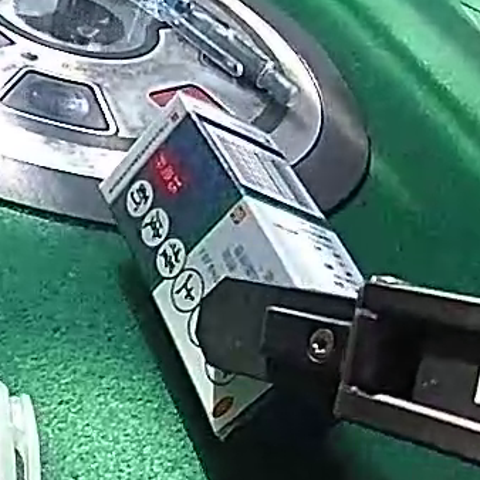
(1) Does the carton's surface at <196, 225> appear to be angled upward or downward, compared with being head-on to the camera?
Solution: Upward
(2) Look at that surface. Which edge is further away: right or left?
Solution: The left edge
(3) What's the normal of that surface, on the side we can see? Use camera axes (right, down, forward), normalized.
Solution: (-0.63, -0.22, -0.74)
